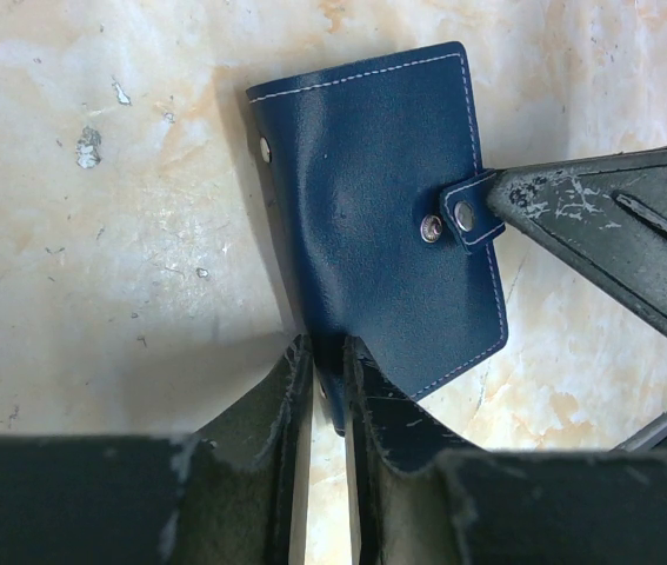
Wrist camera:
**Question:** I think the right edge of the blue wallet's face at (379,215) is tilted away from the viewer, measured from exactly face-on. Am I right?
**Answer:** yes

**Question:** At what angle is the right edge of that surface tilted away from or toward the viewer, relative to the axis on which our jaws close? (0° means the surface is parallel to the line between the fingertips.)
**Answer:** away from the viewer by 28°

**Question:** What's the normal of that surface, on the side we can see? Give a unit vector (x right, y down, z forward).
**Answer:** (0.49, 0.14, -0.86)

